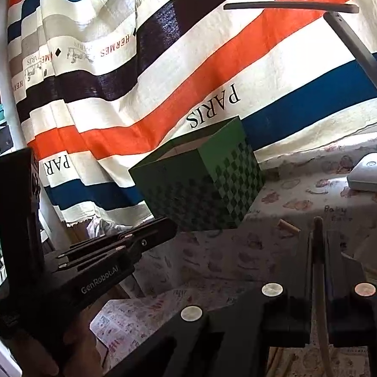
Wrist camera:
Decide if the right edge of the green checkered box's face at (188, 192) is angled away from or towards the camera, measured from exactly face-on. towards the camera
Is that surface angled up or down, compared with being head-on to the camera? down
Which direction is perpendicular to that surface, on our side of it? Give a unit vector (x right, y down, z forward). x=-0.53, y=0.53, z=-0.65
